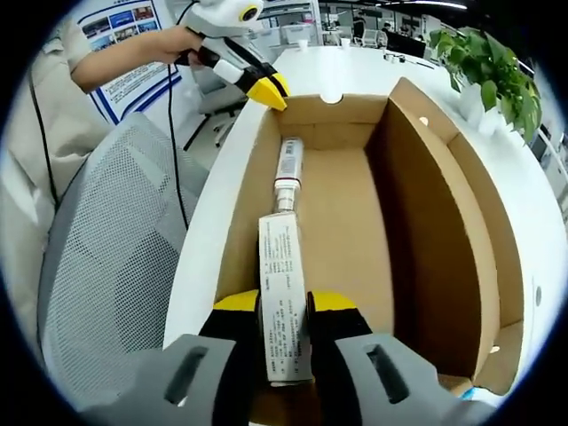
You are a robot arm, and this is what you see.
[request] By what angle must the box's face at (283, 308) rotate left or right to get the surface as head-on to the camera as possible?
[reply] Turn it 4 degrees right.
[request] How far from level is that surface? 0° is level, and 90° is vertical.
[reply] 8 degrees.
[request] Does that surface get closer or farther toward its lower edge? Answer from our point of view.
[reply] Closer.
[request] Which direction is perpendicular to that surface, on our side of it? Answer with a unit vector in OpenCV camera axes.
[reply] [-0.06, -0.62, -0.78]
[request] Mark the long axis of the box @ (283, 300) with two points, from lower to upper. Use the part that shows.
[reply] (288, 385) and (279, 213)
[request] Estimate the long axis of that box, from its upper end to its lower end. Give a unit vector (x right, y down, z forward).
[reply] [0.05, 0.80, -0.60]
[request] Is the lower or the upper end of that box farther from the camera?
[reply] Upper.
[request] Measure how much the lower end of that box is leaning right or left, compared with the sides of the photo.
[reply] 3 degrees right.
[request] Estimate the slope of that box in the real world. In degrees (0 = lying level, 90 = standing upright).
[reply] 4 degrees.
